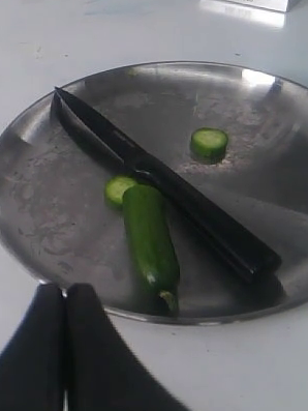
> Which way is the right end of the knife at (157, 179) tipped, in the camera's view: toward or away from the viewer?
Toward the viewer.
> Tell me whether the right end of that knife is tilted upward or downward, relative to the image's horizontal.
Downward.
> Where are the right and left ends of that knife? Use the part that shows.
(275, 270) and (49, 96)
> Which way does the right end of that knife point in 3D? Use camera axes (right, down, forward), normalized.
[0.64, 0.54, -0.55]
